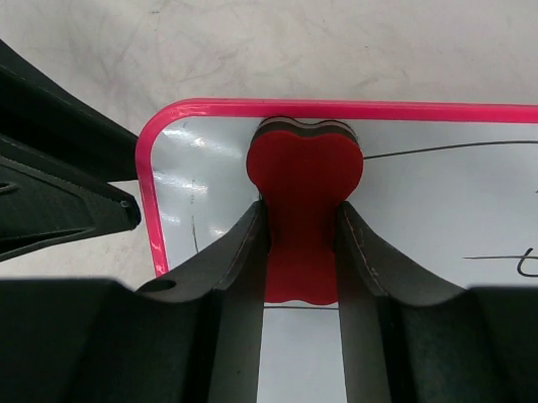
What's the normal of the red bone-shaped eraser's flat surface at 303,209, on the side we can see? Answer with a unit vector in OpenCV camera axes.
(-0.05, 0.48, -0.87)
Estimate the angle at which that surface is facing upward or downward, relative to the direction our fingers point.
27° upward
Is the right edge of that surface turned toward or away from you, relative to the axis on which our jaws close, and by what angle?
2° away from me
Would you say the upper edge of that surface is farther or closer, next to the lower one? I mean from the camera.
closer
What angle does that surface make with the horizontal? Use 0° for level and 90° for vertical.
34°
